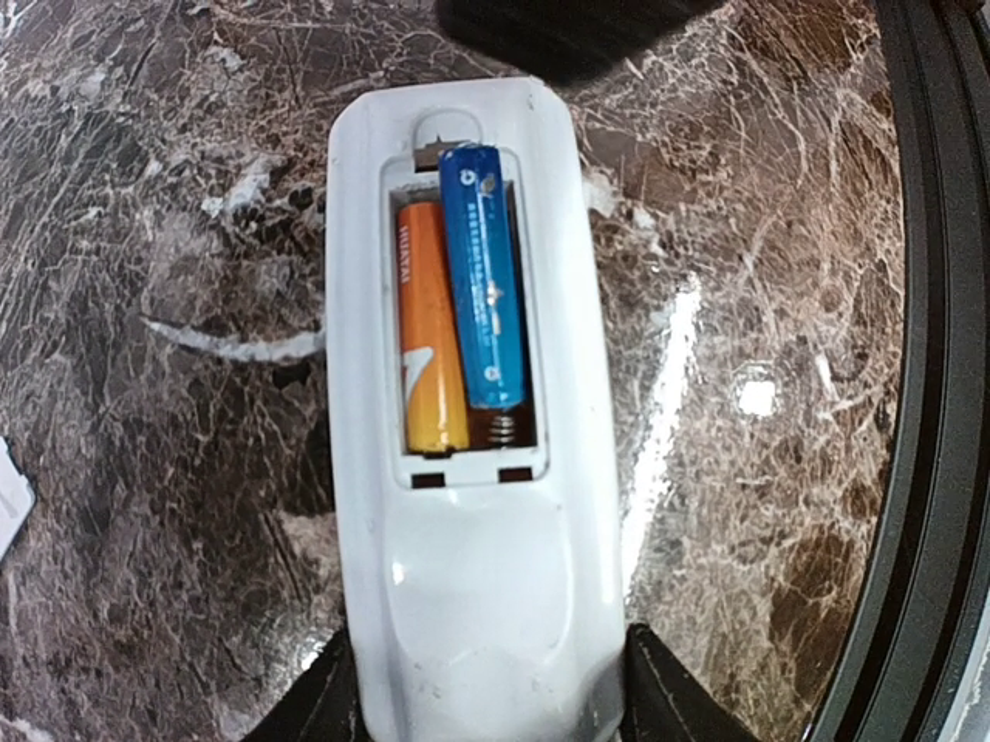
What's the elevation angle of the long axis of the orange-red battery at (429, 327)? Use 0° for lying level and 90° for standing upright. 1°
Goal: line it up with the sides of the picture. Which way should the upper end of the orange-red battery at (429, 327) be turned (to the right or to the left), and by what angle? turn it right by 5°
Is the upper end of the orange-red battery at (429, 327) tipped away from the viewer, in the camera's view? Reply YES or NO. YES
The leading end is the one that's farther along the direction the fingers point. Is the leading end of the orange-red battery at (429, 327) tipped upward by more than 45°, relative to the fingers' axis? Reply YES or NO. YES
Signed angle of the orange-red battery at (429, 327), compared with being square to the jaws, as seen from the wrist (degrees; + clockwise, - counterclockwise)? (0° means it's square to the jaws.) -5
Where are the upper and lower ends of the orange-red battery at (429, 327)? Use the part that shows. (420, 201) and (440, 453)
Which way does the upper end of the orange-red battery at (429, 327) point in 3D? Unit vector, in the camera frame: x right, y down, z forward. (-0.10, -0.99, 0.13)
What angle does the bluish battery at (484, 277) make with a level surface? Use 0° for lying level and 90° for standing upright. 8°
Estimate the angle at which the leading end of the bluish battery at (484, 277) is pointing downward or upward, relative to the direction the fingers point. up by 66°
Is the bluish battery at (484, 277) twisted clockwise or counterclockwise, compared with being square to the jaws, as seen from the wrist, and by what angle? CCW by 6°
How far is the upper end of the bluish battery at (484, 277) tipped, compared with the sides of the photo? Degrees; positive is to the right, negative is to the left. -7
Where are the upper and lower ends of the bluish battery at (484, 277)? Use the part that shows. (467, 144) and (500, 411)
